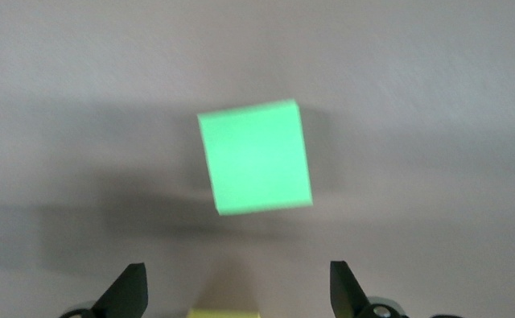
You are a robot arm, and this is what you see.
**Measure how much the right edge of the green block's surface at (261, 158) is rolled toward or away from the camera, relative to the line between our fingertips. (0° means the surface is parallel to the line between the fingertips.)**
Toward by 5°.

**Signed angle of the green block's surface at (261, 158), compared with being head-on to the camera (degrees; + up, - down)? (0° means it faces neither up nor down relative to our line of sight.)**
-11

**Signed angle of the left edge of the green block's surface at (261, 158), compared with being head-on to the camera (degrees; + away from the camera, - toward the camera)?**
4

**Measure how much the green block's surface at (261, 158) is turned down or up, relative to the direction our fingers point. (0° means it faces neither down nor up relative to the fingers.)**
Down by 4°.

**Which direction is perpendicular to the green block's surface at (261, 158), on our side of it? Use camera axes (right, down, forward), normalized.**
(-0.08, 0.20, -0.98)

